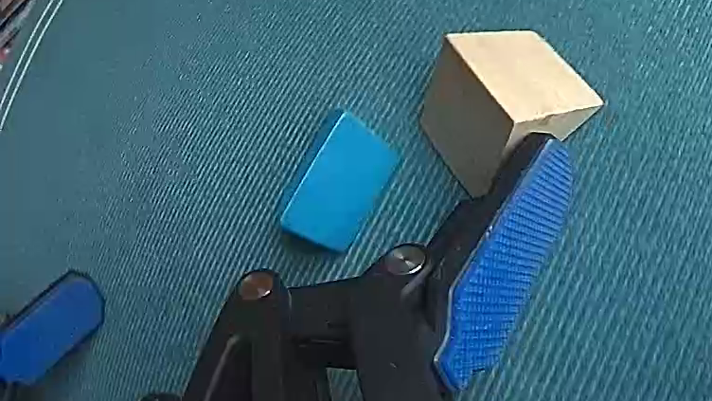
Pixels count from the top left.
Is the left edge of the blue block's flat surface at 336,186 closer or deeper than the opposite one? closer
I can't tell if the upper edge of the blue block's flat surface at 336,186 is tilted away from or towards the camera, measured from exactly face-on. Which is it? towards the camera
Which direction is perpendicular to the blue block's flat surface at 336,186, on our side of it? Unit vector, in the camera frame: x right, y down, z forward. (0.64, 0.47, -0.61)
